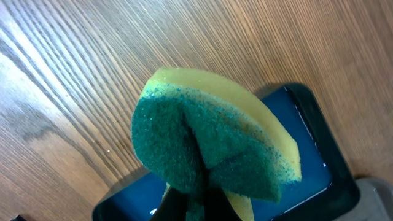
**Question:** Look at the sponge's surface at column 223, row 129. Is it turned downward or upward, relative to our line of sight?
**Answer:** down

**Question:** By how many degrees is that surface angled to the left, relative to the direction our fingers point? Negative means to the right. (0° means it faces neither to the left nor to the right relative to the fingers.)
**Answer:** 2

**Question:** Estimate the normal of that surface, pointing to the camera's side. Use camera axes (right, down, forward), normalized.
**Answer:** x=-0.04, y=0.28, z=-0.96

